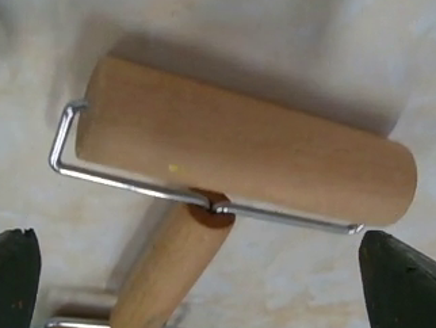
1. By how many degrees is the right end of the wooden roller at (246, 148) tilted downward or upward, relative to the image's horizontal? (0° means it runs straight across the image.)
downward by 15°
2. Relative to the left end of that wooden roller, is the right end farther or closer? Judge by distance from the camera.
farther
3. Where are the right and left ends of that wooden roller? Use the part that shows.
(414, 193) and (82, 105)
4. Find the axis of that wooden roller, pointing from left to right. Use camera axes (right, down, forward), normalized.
(0.92, 0.23, 0.33)
